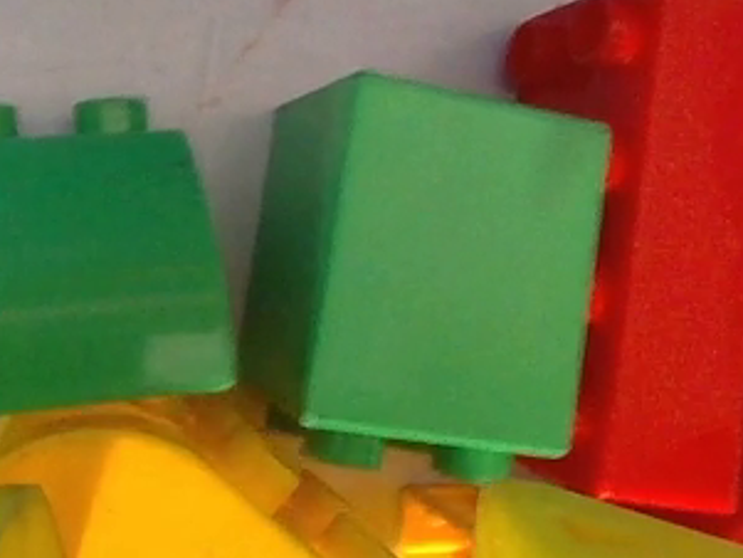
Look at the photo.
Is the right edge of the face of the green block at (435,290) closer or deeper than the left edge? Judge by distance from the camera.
Deeper

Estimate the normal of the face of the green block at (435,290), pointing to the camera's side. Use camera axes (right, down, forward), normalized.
x=0.38, y=0.02, z=-0.93

